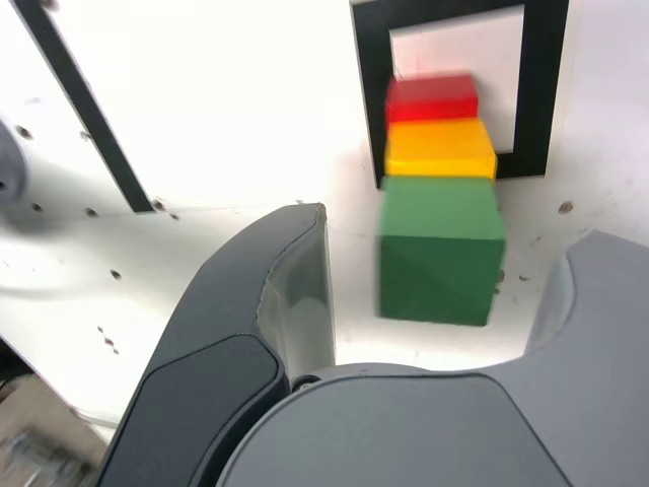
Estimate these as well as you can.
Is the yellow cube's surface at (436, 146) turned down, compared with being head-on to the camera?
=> No
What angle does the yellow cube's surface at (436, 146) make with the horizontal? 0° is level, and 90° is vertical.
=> 88 degrees
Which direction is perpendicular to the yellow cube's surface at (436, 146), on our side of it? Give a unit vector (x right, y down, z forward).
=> [-0.12, -0.78, -0.62]
